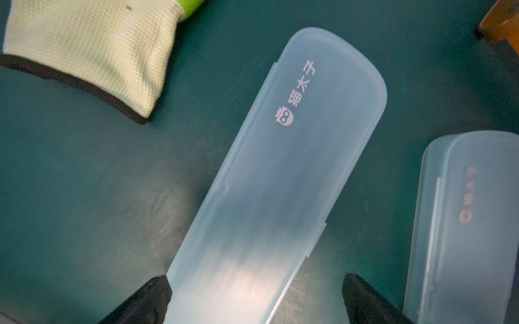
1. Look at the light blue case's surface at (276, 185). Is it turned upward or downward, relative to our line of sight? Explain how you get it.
Normal (right, down, forward): x=0.12, y=0.07, z=-0.99
Result: down
